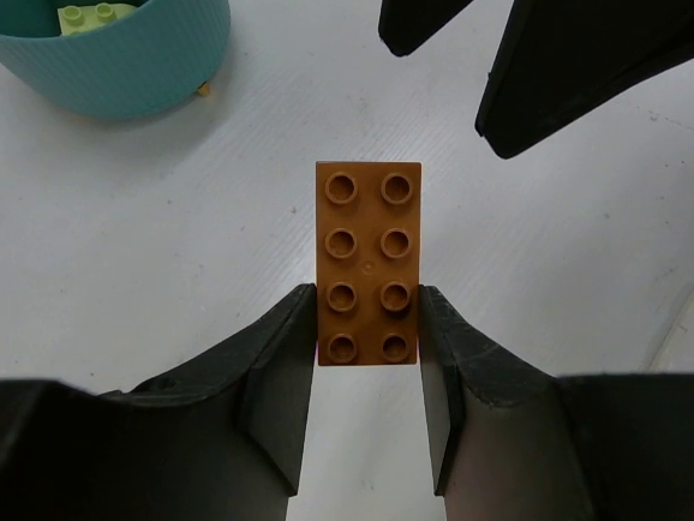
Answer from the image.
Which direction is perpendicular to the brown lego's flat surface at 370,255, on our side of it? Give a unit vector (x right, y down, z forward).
(-0.03, 0.12, -0.99)
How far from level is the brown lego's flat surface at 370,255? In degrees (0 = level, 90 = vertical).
22°
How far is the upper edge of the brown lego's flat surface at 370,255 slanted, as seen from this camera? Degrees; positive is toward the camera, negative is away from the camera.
6
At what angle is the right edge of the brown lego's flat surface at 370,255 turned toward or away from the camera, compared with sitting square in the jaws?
3° away from the camera
